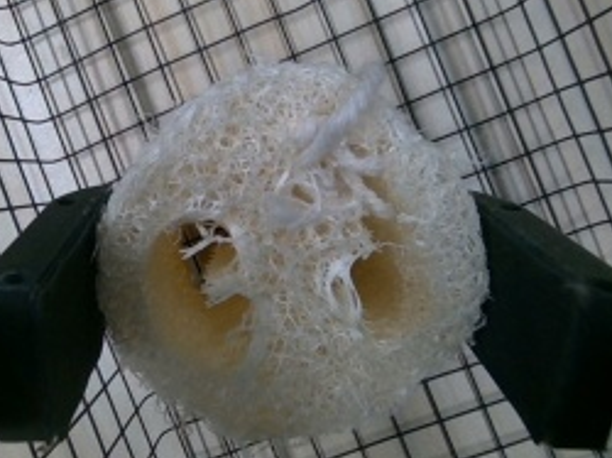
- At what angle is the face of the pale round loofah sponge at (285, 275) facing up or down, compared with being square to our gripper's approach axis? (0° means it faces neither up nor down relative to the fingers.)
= Up by 6 degrees
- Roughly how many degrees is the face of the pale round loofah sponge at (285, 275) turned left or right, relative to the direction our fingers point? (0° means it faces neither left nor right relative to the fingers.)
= Left by 3 degrees
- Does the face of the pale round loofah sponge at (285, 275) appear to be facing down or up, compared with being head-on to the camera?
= Down
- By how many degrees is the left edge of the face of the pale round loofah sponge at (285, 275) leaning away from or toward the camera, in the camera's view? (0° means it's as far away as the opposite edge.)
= Toward by 4 degrees
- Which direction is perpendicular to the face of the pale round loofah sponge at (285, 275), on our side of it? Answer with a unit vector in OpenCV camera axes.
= [0.10, 0.29, -0.95]
